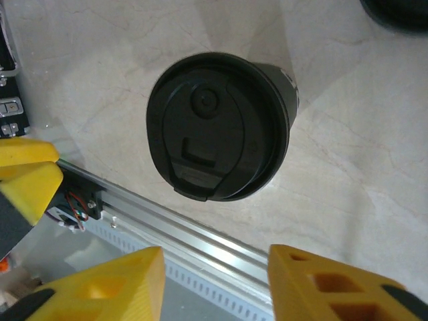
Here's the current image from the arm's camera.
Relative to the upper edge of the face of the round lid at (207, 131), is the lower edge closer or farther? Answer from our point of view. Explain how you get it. Normal (right, down, forward): [-0.38, 0.33, -0.86]
Result: Farther.
